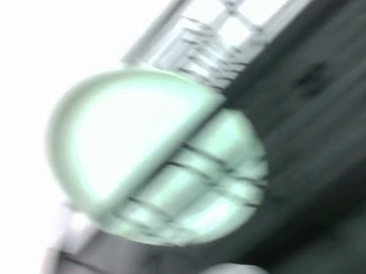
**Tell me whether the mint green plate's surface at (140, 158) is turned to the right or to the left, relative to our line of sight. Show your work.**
Normal (right, down, forward): [-0.10, 0.50, -0.86]
Result: to the left

